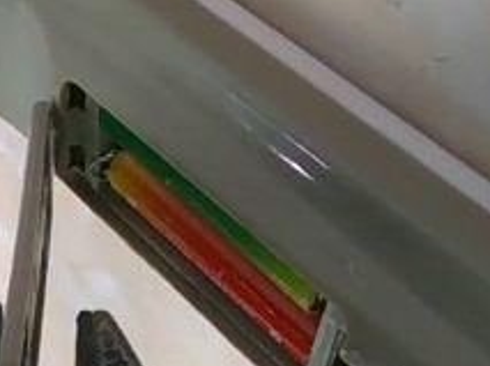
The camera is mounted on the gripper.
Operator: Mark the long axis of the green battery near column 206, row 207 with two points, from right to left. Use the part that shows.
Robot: column 317, row 303 and column 98, row 114
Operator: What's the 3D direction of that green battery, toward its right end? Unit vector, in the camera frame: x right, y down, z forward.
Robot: [0.68, 0.56, -0.47]
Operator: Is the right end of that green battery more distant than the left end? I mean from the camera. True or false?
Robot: False.
